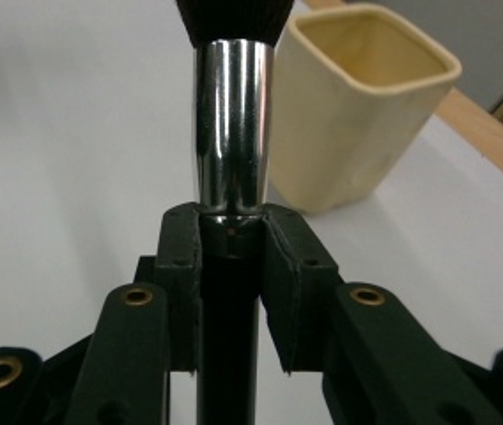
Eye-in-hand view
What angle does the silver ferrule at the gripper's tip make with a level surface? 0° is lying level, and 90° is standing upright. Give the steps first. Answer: Ends: lower (227,216); upper (234,41)
Axis, upper to lower (right, down, forward): [-0.04, 1.00, 0.06]
Up: [0.21, -0.59, -0.78]
Result: 39°
